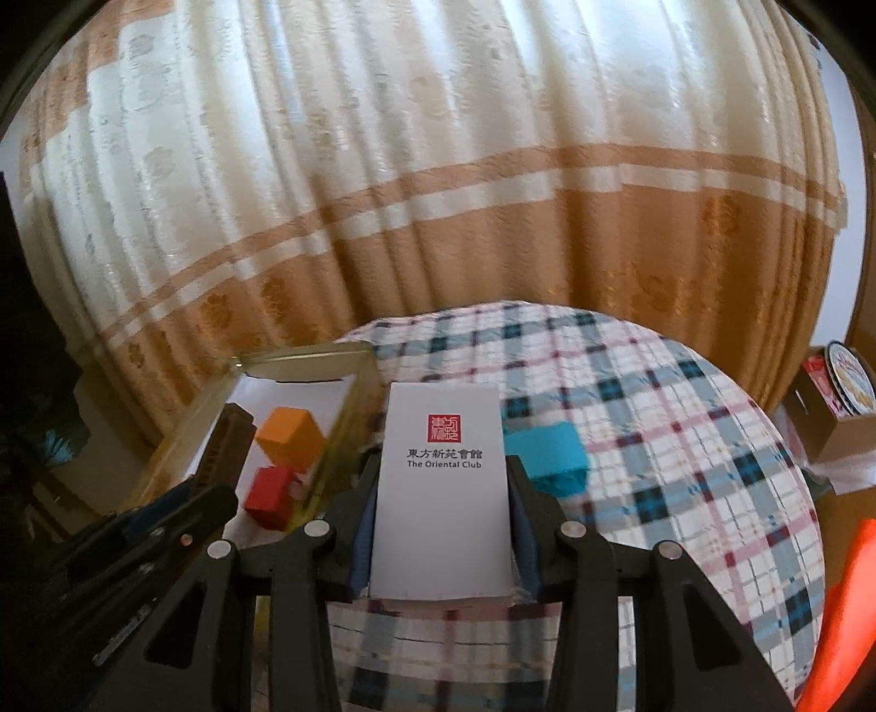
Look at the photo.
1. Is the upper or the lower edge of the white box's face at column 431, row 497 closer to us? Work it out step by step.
Normal (right, down, forward): (0.00, -0.66, -0.75)
Result: the lower edge
